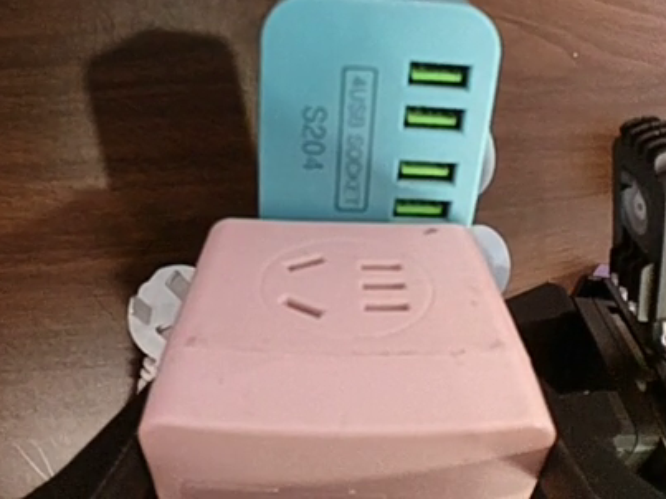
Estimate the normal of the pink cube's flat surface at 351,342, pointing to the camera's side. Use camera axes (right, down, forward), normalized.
x=0.03, y=-0.84, z=-0.54
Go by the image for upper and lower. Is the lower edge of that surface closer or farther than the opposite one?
closer
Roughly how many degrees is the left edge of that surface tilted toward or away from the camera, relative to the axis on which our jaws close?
2 degrees toward
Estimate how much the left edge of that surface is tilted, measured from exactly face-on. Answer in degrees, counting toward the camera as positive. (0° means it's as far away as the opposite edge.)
4
